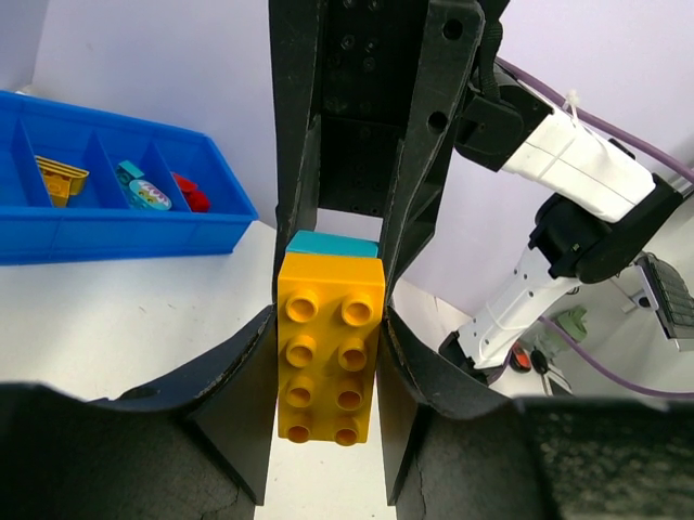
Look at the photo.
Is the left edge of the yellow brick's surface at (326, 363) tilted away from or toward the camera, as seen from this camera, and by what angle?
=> 2 degrees away
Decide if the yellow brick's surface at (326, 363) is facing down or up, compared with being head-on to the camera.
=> Down
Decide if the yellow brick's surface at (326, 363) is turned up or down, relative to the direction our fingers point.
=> Up
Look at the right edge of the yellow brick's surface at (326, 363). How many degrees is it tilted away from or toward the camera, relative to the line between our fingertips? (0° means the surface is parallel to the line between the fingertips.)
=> 1 degree away
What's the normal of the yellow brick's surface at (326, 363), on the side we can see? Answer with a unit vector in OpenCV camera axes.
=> x=0.01, y=0.37, z=-0.93
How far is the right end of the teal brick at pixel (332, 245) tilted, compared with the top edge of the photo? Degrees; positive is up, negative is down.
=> -6
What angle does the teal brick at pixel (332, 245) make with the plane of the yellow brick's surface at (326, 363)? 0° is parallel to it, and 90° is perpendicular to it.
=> 0 degrees
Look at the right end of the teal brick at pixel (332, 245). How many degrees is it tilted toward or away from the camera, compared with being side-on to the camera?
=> 0 degrees
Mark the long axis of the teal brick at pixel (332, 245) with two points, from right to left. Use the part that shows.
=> (378, 250) and (286, 241)
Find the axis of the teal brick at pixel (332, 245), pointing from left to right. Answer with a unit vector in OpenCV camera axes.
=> x=0.99, y=0.10, z=0.04
